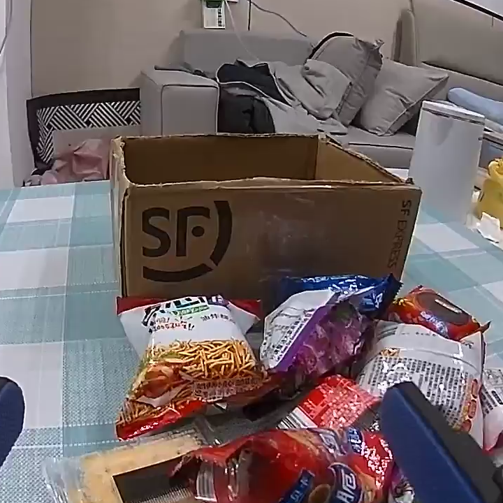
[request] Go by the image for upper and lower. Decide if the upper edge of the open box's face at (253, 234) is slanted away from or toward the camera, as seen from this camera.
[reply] Toward
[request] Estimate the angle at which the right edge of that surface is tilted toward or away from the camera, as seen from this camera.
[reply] Away by 19 deg
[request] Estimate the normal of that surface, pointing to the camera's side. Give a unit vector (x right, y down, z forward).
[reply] (0.29, 0.45, -0.85)
